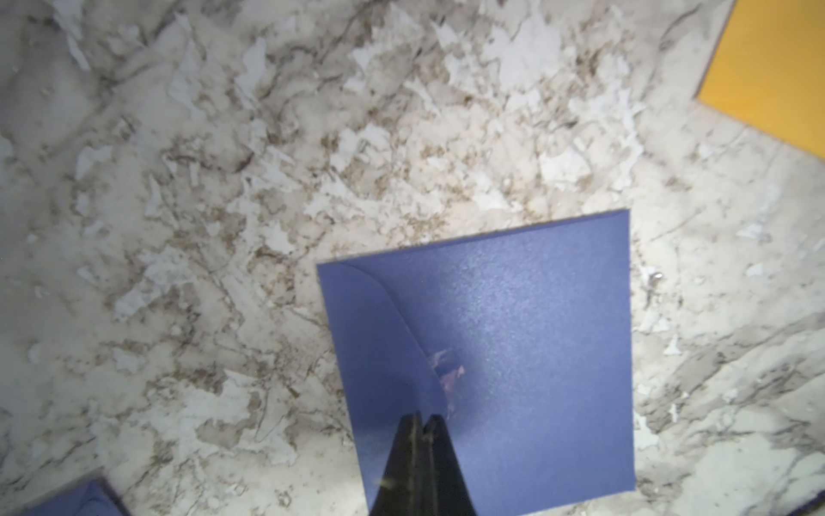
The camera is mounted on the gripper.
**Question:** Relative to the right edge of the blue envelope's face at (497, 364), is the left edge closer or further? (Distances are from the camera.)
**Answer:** Closer.

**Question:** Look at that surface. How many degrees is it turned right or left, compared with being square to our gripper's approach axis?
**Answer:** Right by 5°.

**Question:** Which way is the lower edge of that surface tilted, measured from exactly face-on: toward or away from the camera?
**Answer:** Away from the camera.

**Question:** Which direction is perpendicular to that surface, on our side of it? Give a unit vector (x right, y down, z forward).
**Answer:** (0.07, 0.14, -0.99)

